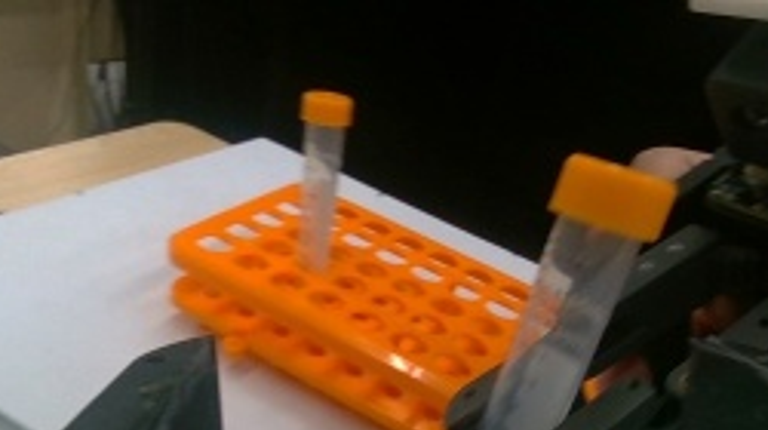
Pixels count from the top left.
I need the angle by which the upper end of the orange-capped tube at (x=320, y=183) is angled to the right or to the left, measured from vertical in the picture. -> 5° right
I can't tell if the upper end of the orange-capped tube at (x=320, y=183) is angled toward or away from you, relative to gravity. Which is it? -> away
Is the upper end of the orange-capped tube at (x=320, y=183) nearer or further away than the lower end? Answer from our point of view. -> nearer
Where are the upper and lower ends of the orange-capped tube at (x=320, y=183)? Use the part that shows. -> (x=328, y=92) and (x=312, y=269)
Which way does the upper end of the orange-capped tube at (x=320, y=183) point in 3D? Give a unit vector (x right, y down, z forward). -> [0.13, -0.95, -0.29]
